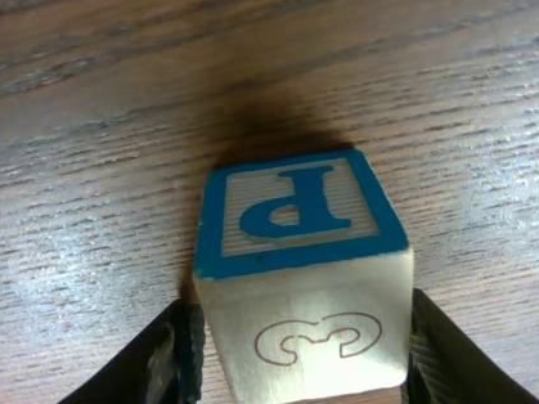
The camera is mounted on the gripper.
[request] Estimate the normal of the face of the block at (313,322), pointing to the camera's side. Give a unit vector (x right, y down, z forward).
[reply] (0.07, 0.54, -0.84)
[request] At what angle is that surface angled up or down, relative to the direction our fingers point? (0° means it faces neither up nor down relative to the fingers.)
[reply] 3 degrees down
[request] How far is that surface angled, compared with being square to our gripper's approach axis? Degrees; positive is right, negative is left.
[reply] 6
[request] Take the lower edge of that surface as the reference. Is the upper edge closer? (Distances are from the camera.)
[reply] yes
